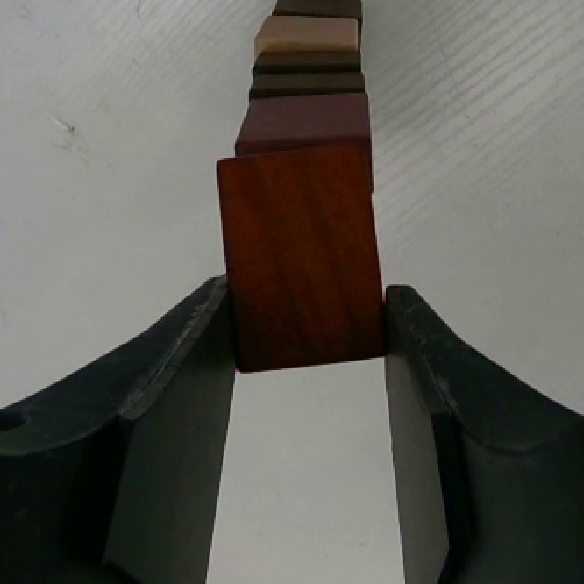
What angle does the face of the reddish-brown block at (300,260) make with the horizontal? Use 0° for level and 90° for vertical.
27°.

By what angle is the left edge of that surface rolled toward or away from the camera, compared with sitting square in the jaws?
3° toward.

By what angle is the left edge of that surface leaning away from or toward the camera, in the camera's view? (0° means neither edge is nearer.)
1° away.

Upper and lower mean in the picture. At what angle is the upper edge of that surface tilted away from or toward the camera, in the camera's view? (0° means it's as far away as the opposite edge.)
6° toward.

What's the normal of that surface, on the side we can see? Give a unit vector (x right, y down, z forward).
x=-0.02, y=0.15, z=-0.99

